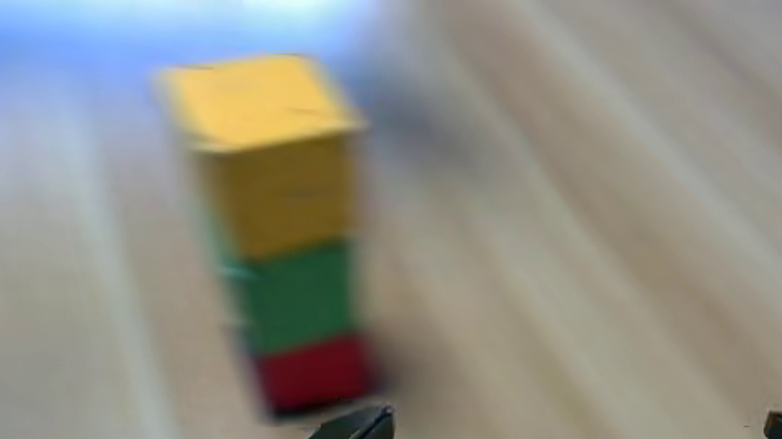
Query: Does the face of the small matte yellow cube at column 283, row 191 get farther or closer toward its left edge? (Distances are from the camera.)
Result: Closer
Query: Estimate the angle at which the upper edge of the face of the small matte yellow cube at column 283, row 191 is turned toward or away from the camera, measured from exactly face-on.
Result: 31 deg toward the camera
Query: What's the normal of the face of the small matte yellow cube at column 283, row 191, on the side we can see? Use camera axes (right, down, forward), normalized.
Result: [0.35, 0.54, -0.77]
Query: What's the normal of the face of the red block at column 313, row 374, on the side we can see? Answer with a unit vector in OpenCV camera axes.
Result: [0.30, 0.58, -0.76]
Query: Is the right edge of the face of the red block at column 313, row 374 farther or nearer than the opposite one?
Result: Farther
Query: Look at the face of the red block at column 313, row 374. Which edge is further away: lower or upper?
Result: The lower edge
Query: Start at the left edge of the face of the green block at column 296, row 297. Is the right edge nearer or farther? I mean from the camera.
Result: Farther
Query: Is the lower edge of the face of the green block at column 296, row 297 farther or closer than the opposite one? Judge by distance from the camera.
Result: Farther
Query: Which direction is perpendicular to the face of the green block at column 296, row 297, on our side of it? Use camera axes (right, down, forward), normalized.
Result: [0.33, 0.57, -0.75]
